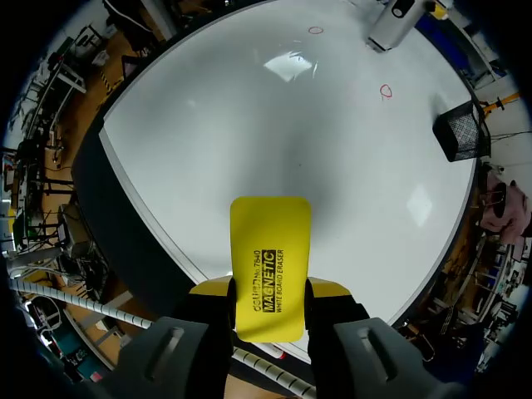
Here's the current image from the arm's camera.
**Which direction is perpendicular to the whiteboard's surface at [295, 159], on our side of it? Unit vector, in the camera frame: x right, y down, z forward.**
(-0.02, -0.02, -1.00)

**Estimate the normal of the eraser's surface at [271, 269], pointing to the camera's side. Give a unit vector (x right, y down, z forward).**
(-0.04, -0.05, -1.00)

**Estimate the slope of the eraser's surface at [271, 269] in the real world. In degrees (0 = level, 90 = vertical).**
2°

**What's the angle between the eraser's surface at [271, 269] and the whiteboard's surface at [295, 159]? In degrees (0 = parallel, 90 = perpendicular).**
2°

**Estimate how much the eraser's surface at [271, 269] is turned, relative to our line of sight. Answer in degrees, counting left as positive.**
1

